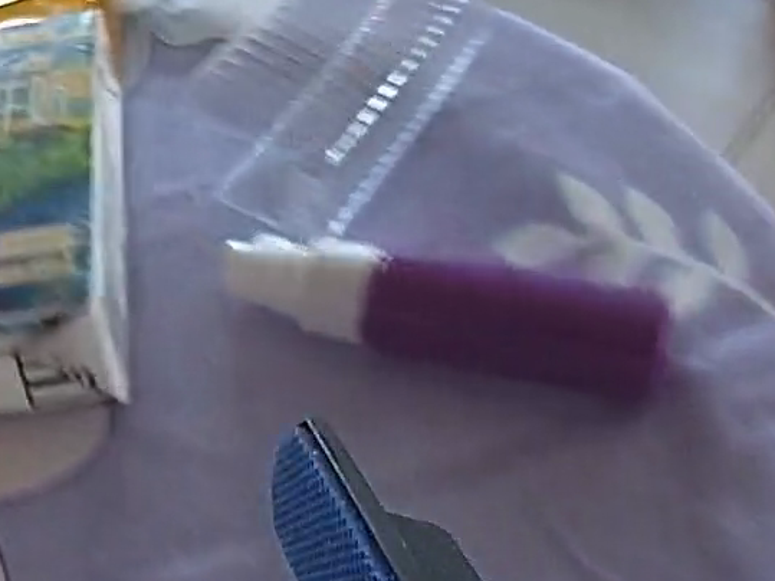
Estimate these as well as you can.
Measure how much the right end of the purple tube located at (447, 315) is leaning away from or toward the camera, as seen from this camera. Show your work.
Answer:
Ends: right (665, 362); left (224, 266)
Axis, left to right (right, down, forward): (0.96, 0.20, -0.19)
Result: 8° toward the camera.
